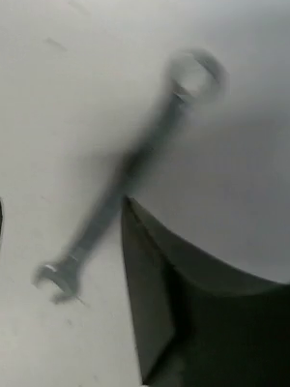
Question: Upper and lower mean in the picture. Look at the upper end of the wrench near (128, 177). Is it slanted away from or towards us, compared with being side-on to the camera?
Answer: towards

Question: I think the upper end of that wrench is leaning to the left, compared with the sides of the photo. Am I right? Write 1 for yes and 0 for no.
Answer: 0

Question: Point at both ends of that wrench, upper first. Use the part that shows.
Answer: (209, 54) and (48, 297)

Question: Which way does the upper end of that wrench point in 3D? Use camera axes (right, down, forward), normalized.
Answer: x=0.51, y=-0.71, z=-0.49

